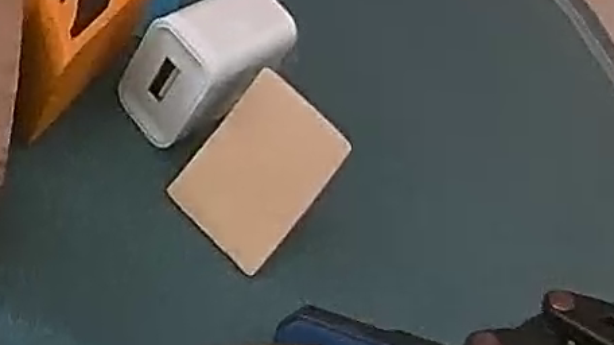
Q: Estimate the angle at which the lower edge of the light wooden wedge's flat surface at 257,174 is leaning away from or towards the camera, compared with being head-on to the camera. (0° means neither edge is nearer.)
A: 7° towards.
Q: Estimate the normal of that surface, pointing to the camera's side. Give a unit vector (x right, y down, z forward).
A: x=0.17, y=-0.12, z=-0.98
